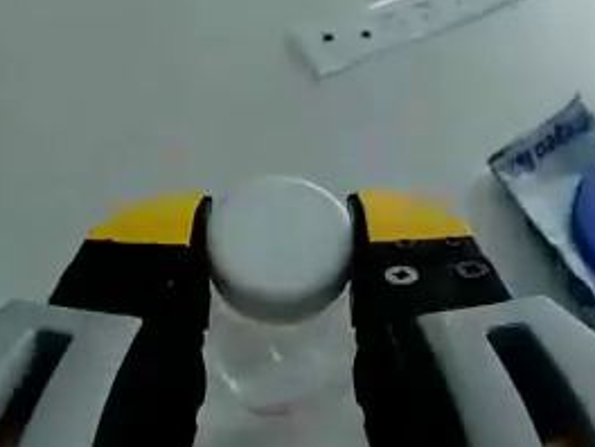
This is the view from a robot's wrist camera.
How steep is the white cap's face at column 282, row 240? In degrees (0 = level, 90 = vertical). 9°
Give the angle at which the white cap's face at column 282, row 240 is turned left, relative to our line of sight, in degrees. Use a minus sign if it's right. 3
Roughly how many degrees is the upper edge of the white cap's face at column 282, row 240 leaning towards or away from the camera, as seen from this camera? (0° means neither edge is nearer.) 33° away from the camera
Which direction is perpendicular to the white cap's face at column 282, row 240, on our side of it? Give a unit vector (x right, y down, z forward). (-0.02, -0.57, -0.82)
